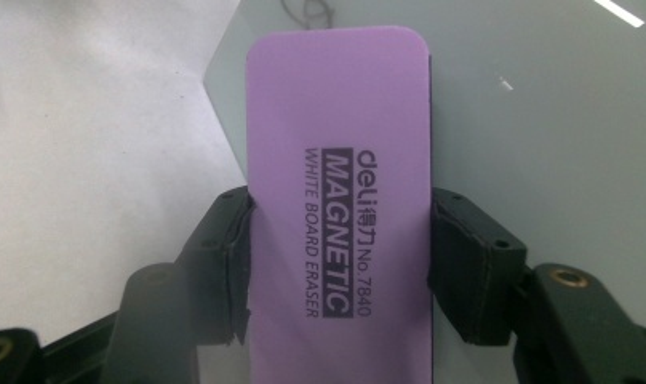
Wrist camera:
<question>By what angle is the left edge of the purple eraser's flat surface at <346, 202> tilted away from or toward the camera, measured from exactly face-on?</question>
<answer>away from the camera by 2 deg</answer>
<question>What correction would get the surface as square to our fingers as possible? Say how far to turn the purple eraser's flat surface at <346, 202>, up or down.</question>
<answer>turn it down by 19 deg</answer>
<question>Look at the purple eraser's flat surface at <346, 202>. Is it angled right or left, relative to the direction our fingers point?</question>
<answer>left</answer>
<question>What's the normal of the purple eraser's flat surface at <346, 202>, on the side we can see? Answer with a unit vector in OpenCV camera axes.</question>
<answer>[-0.09, -0.02, -1.00]</answer>
